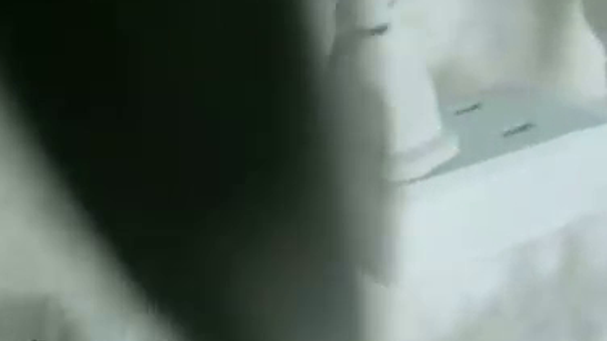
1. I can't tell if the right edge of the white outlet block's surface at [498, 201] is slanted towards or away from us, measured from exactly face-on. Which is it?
away from us
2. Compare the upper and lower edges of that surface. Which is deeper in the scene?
the lower edge
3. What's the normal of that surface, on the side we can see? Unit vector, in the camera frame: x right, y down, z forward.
[0.40, 0.16, -0.90]
